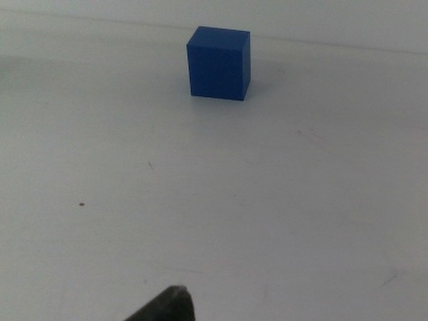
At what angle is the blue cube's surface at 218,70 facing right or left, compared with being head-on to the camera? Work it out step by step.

Normal (right, down, forward): (-0.16, 0.64, -0.75)
Result: 10° left

